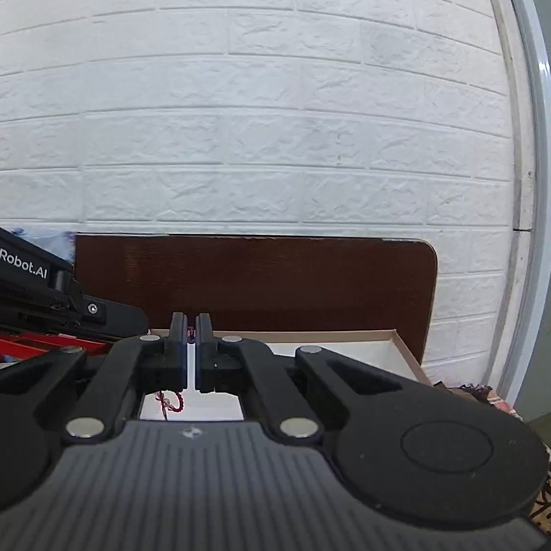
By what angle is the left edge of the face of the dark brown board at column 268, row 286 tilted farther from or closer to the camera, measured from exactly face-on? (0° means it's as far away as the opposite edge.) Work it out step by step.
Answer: Normal (right, down, forward): x=0.10, y=0.23, z=-0.97
Result: 5 deg closer to the camera
